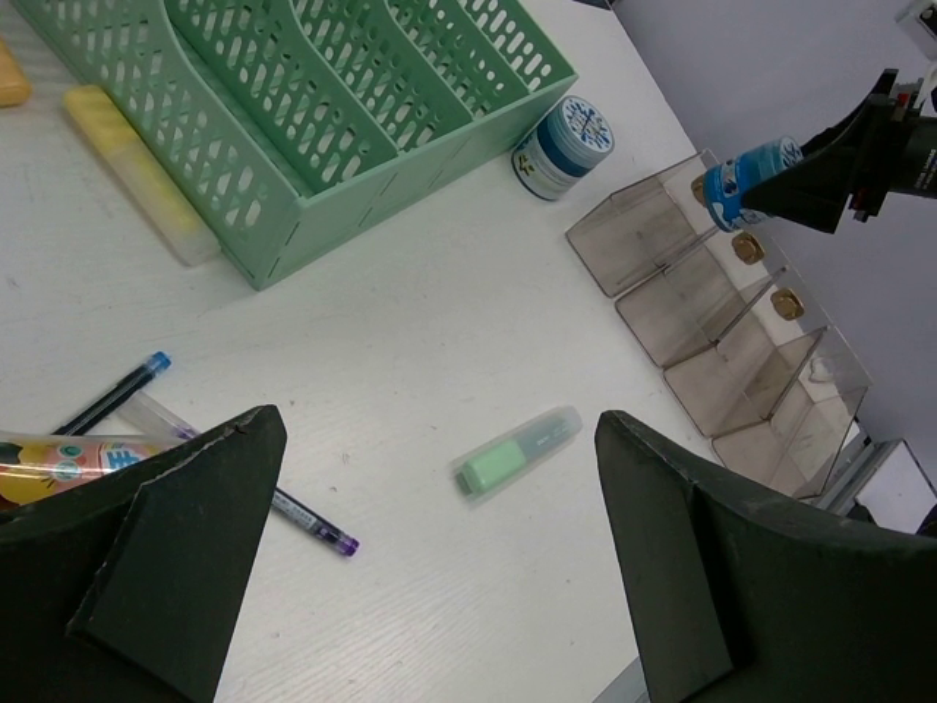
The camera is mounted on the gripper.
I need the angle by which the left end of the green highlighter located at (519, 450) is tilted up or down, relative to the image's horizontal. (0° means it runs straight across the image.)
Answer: 29° down.
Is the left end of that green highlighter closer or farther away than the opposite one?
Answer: Closer.
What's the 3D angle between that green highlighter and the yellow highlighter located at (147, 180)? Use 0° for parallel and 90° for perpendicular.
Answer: 73°.
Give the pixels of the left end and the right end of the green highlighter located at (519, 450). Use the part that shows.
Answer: (459, 483) and (579, 416)
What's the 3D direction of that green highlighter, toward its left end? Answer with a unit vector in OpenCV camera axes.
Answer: x=-0.68, y=0.23, z=-0.70
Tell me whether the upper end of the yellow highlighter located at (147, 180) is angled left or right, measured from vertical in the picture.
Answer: Left.
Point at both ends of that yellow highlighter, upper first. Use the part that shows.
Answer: (76, 88) and (207, 260)
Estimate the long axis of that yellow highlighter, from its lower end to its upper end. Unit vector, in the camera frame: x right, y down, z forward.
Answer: x=-0.58, y=-0.80, z=-0.12
